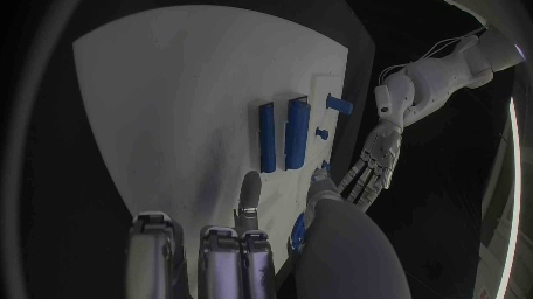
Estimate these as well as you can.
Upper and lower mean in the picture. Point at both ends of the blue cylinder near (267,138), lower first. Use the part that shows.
(267,172) and (267,103)
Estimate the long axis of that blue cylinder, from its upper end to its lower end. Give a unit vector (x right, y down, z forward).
[0.01, 0.92, 0.39]
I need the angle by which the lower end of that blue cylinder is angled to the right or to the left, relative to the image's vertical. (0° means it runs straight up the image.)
0°
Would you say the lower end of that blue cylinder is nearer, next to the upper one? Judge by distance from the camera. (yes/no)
no
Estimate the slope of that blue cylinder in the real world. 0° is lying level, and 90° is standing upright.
2°
